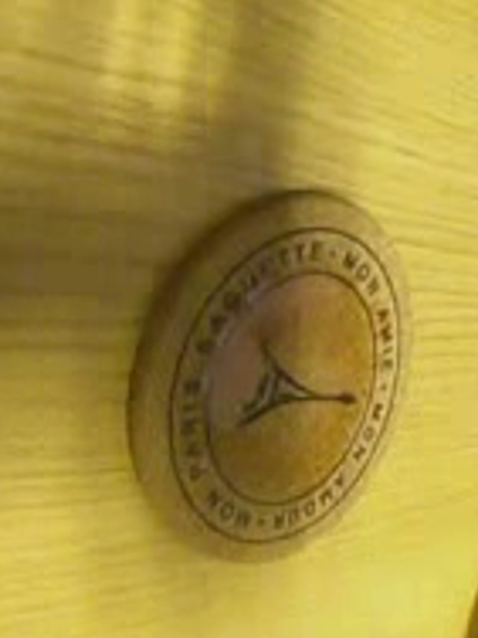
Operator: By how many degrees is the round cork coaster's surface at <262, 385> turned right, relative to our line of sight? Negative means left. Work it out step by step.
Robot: Normal (right, down, forward): x=0.68, y=0.19, z=-0.71
Result: 46
